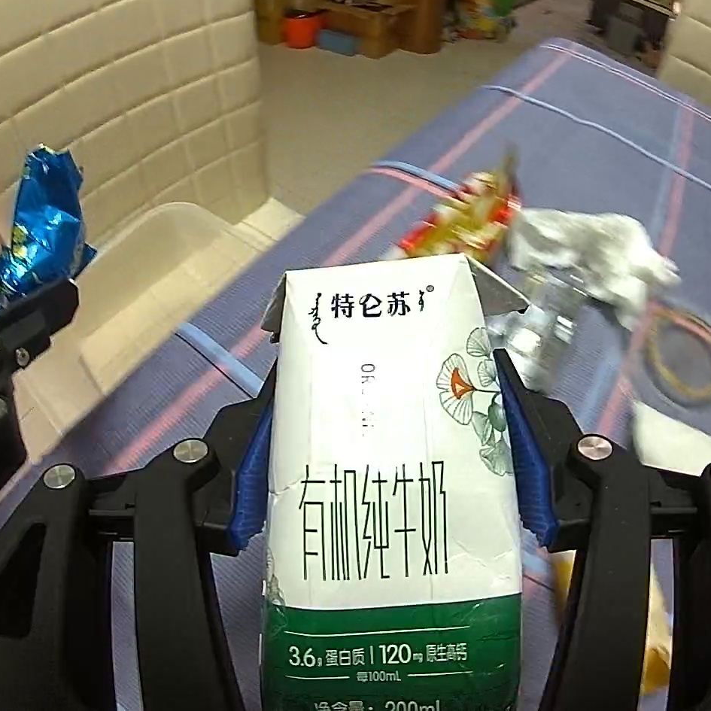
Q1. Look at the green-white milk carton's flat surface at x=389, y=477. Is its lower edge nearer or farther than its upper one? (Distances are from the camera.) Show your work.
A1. Normal (right, down, forward): [-0.05, -0.41, -0.91]
Result: nearer

